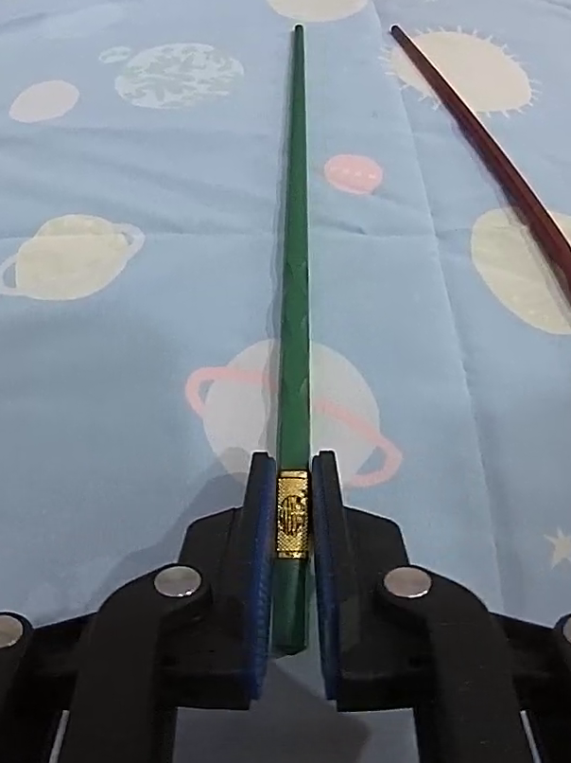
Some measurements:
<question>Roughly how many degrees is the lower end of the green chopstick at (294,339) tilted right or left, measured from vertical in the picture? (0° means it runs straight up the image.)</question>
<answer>1 deg left</answer>
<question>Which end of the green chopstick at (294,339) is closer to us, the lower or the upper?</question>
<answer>lower</answer>
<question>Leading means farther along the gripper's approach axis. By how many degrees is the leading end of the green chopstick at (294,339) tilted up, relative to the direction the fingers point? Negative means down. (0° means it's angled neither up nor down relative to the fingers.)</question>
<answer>39</answer>
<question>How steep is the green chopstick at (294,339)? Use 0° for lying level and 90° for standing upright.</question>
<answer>1 deg</answer>
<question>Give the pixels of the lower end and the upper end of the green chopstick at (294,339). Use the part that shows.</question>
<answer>(290,653) and (298,25)</answer>
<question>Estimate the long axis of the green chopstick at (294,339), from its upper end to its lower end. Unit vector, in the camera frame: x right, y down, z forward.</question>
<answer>(-0.02, 0.88, -0.48)</answer>
